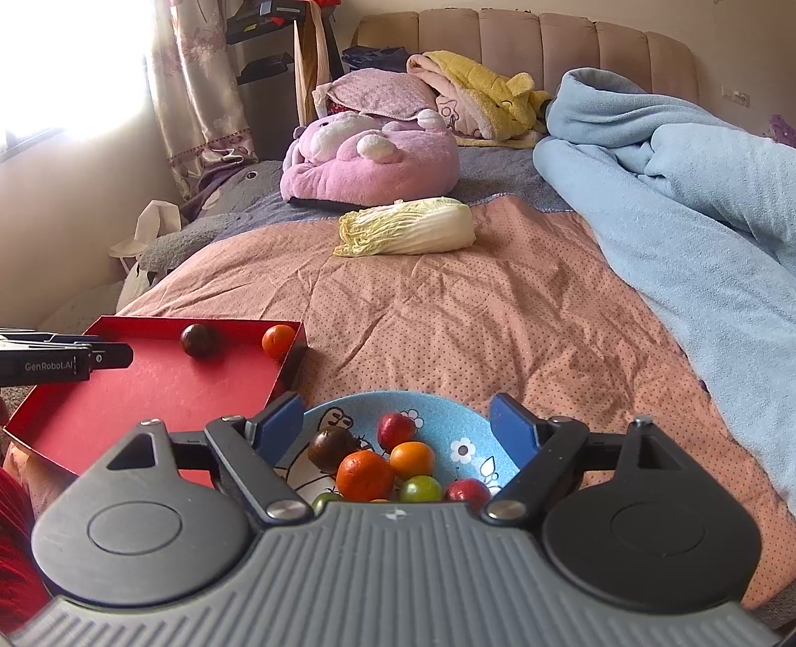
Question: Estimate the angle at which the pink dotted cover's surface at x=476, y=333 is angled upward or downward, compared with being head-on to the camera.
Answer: 46 degrees upward

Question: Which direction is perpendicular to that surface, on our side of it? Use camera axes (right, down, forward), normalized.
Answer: x=-0.13, y=-0.74, z=-0.66

